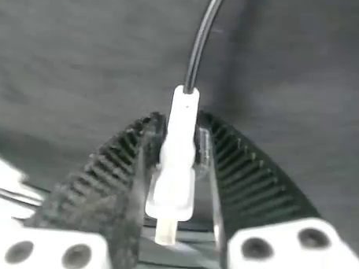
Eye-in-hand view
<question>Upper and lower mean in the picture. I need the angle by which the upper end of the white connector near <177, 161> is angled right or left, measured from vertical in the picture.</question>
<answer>Right by 8 deg</answer>
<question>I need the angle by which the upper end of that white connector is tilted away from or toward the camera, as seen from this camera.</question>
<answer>Away by 4 deg</answer>
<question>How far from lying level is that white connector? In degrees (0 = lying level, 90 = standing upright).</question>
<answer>49 deg</answer>
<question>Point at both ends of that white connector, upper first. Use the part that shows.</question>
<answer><188, 87> and <165, 245></answer>
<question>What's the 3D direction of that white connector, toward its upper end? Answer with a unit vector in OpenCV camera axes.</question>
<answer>(0.14, -0.98, 0.14)</answer>
